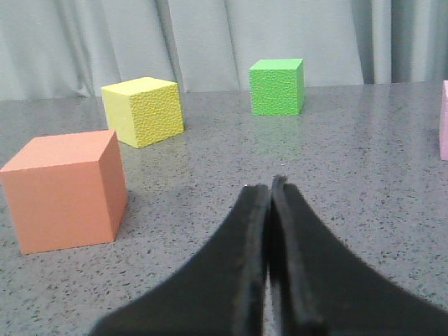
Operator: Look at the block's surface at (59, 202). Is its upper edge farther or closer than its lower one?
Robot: closer
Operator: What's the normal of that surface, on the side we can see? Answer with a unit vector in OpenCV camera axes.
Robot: x=0.10, y=0.43, z=-0.89
